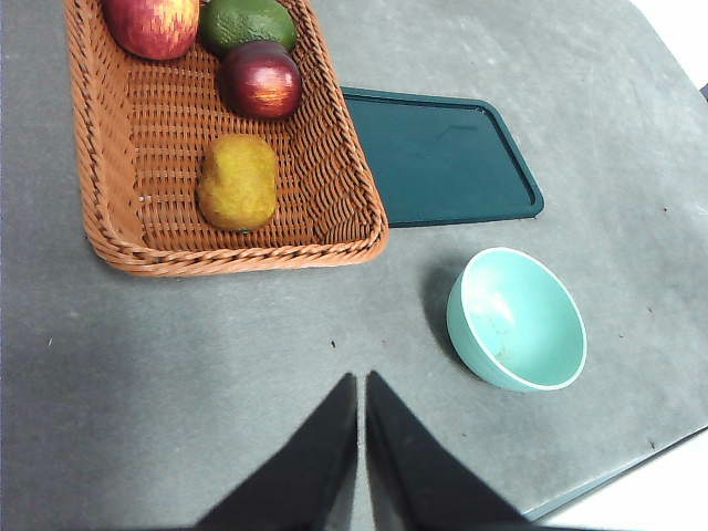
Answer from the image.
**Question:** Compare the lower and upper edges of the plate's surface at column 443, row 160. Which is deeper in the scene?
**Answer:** upper

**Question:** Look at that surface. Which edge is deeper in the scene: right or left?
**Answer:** right

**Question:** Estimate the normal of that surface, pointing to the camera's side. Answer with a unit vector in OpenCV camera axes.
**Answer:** x=0.40, y=-0.47, z=-0.78

